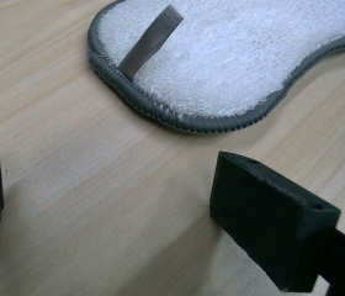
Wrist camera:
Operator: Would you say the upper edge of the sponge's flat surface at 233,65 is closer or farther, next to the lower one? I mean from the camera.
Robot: Farther
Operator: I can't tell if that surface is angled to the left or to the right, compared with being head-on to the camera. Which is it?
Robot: Right
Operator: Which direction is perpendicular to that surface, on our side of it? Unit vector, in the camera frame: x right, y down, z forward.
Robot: x=0.26, y=-0.42, z=-0.87
